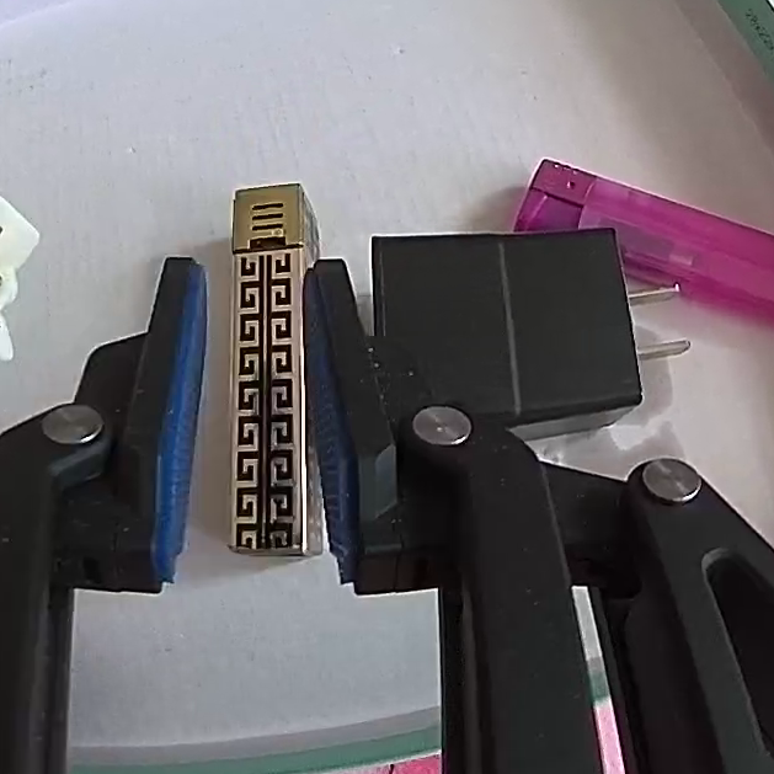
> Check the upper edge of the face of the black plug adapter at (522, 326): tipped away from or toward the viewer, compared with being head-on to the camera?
away
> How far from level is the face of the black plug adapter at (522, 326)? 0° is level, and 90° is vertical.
5°
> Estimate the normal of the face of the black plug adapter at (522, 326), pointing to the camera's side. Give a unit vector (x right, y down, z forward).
[0.03, -0.24, -0.97]
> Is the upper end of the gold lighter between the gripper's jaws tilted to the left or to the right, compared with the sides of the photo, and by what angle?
2° left
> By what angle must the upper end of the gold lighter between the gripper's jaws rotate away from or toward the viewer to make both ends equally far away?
turn it 16° toward the viewer
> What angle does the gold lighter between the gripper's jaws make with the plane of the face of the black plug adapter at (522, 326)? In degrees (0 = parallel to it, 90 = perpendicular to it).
1°
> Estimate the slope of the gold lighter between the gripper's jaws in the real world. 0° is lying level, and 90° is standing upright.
1°
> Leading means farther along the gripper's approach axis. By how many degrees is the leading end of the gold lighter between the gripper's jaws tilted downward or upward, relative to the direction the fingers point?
39° up
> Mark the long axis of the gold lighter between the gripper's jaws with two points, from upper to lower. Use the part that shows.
(263, 184) and (275, 557)
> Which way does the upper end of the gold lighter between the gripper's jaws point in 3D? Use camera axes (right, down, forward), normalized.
[-0.10, -0.97, 0.22]
